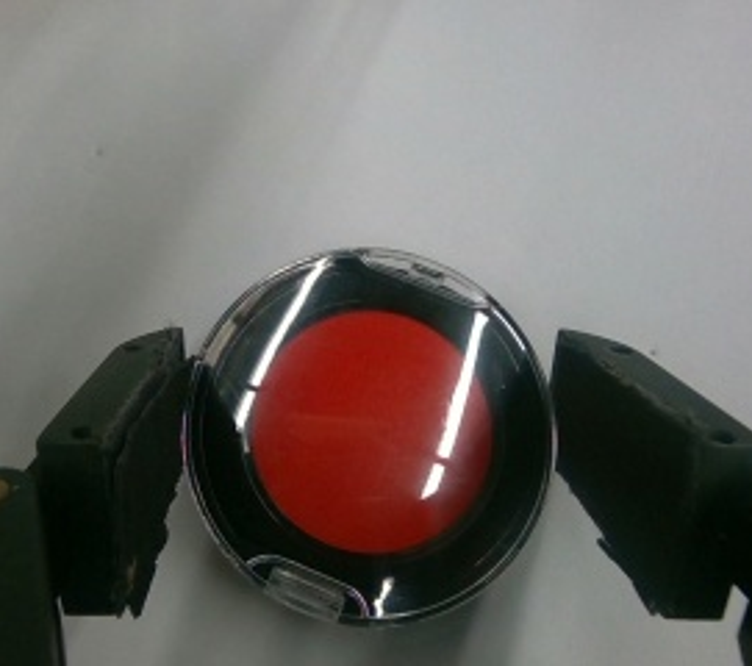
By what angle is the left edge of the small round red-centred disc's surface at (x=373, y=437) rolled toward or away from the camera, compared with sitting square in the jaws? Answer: 1 deg toward
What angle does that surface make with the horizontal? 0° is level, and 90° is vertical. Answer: 2 deg
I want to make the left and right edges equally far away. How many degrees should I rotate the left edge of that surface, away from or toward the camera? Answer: turn it 6 deg away from the camera
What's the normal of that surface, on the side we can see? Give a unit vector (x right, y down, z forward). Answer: [0.10, -0.26, -0.96]
